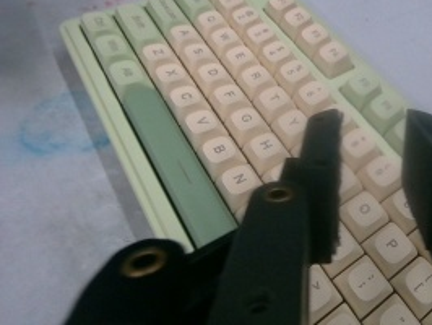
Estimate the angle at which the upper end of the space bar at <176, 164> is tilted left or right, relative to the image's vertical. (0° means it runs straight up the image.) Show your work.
Ends: upper <132, 86>; lower <218, 237>
Result: 30° left

